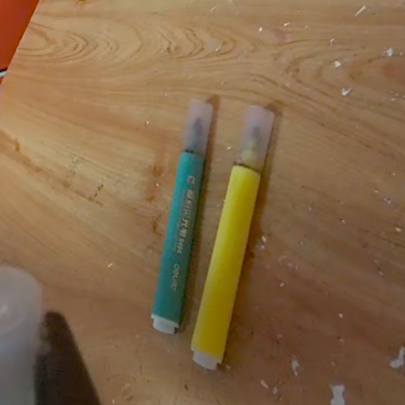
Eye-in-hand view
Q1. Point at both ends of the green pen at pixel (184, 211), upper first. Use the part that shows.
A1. (201, 100) and (165, 332)

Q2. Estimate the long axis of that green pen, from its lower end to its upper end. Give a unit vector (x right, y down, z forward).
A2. x=0.19, y=-0.94, z=0.29

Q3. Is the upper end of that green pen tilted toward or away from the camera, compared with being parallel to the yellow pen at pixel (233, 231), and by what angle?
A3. away by 7 degrees

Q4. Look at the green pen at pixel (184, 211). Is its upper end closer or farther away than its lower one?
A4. farther away

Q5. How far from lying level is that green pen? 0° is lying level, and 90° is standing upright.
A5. 1 degree

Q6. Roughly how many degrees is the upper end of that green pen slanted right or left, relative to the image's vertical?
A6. right by 9 degrees

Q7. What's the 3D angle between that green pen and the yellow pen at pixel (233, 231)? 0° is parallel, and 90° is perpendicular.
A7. 9 degrees

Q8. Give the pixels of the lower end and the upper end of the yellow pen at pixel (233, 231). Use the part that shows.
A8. (202, 366) and (262, 107)

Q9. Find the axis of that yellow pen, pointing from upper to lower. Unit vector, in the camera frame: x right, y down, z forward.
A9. x=-0.29, y=0.94, z=-0.18

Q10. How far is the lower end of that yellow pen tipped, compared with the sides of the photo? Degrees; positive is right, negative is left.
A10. -13

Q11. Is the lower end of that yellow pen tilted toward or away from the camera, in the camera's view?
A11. toward

